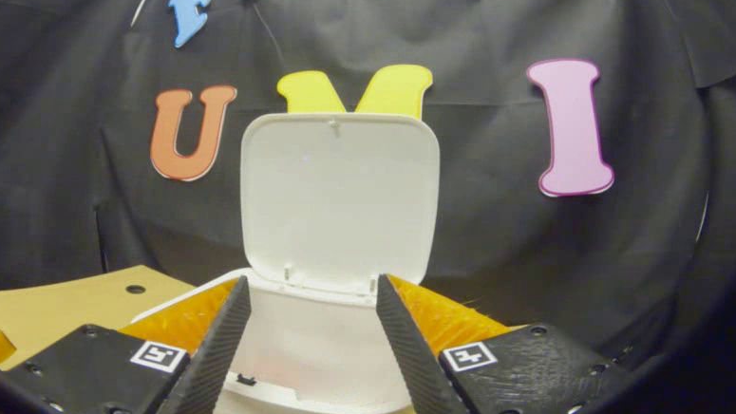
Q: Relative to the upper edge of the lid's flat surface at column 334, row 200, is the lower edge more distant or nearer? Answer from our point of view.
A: more distant
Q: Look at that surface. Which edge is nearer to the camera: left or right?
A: the right edge
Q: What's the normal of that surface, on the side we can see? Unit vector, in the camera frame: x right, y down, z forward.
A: [-0.13, 0.23, -0.96]
